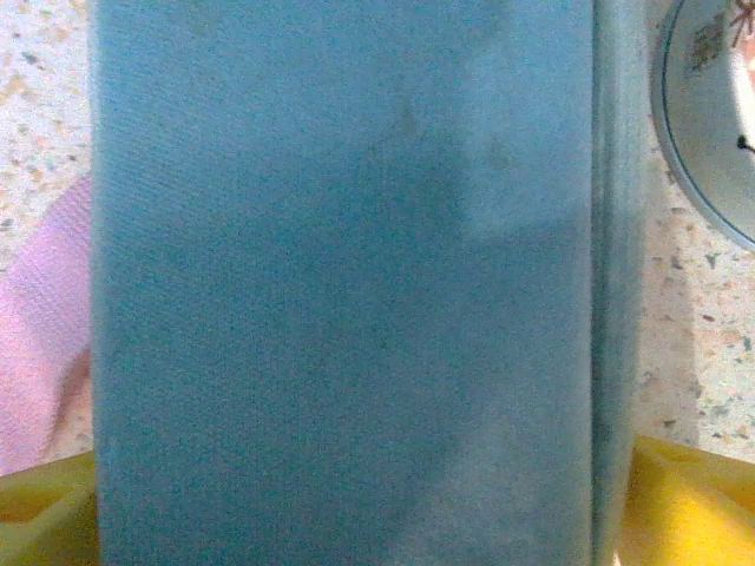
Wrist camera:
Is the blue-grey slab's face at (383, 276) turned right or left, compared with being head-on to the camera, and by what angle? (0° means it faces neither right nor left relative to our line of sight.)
4° right.
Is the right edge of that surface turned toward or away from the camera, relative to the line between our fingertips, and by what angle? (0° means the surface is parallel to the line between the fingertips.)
4° away.
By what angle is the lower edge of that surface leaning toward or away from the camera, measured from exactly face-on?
1° away.
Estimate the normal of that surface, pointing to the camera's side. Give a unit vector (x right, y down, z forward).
x=0.05, y=0.03, z=-1.00
